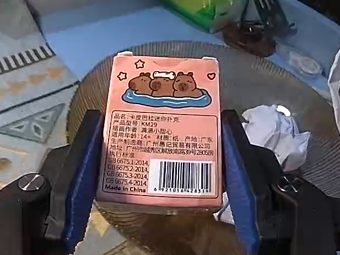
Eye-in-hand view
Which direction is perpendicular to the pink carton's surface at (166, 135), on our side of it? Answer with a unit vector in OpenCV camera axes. (0.03, -0.36, -0.93)
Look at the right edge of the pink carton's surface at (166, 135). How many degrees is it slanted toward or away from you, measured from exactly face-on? 1° away.
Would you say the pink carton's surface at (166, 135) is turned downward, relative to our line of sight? No.
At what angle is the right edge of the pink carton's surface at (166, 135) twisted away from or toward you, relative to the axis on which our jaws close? 1° toward.
